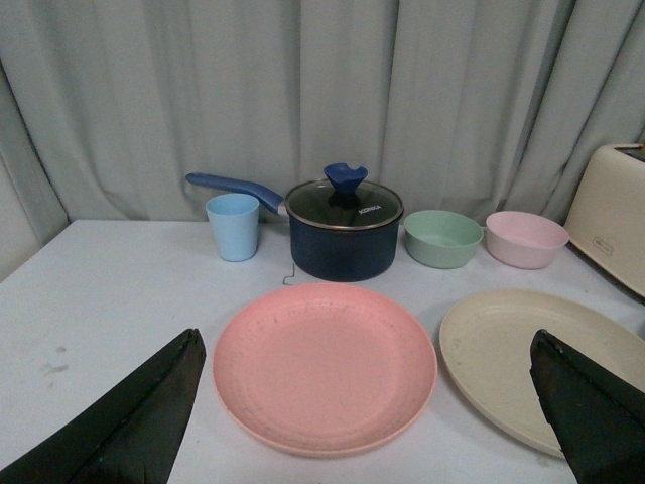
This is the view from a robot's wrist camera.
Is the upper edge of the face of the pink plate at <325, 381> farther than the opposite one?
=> yes
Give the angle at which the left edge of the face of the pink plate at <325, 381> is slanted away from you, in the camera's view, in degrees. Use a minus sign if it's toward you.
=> -2
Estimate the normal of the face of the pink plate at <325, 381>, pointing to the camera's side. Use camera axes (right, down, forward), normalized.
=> [0.02, -0.87, -0.50]
